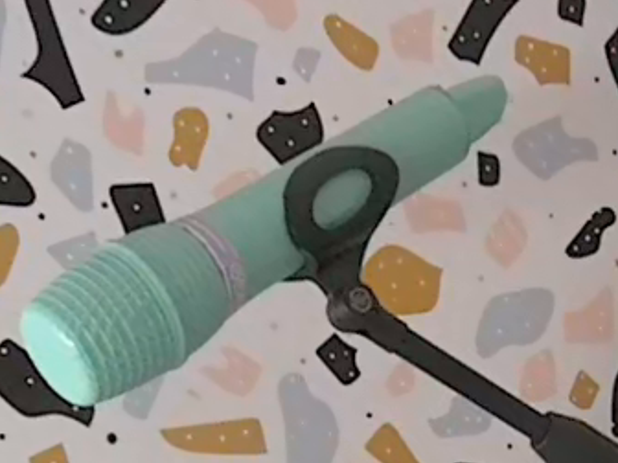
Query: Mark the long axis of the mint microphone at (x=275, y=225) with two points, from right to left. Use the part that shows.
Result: (x=504, y=84) and (x=39, y=371)
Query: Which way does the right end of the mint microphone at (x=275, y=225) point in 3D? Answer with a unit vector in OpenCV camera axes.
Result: [0.68, -0.41, 0.61]
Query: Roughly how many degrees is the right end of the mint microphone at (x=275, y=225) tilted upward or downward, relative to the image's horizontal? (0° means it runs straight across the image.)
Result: Up by 32°.
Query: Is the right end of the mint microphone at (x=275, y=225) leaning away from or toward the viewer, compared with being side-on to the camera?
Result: Away.
